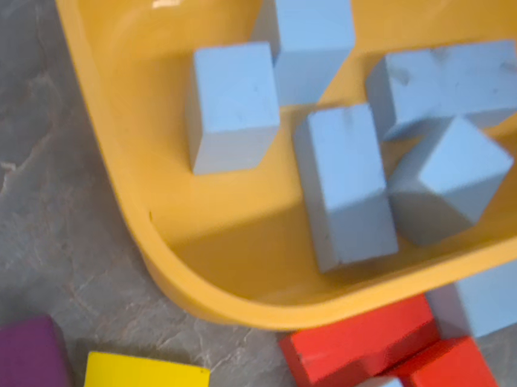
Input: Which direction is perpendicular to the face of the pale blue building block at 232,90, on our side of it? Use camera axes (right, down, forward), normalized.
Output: x=0.29, y=-0.39, z=-0.87
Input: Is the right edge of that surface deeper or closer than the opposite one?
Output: Deeper
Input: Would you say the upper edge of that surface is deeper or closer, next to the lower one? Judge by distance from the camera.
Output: Deeper
